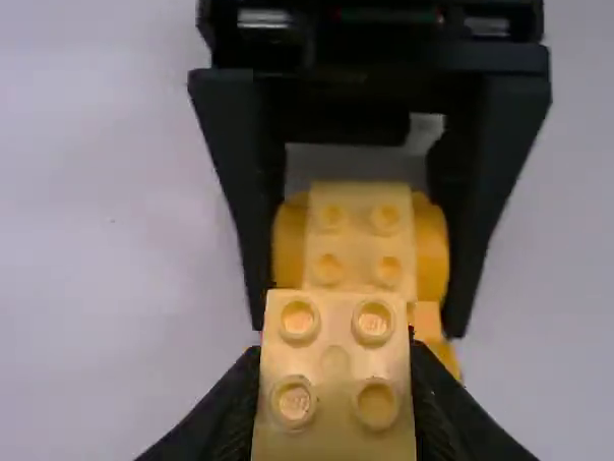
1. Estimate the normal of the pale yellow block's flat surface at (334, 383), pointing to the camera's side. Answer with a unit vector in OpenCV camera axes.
[-0.05, -0.45, -0.89]
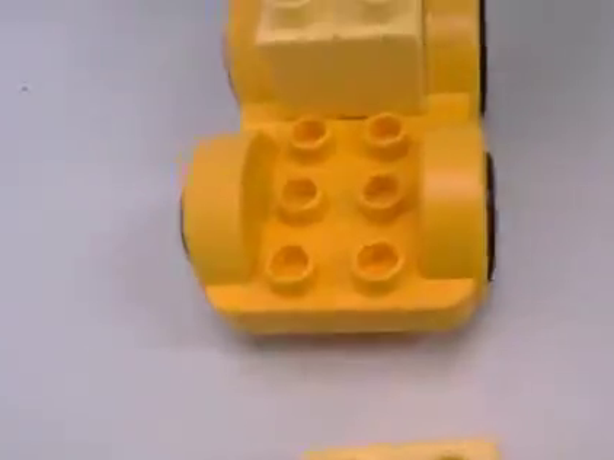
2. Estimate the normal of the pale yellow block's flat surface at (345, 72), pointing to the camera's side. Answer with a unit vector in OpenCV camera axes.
[-0.14, 0.77, -0.62]
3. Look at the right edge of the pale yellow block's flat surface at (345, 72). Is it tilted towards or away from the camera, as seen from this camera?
towards
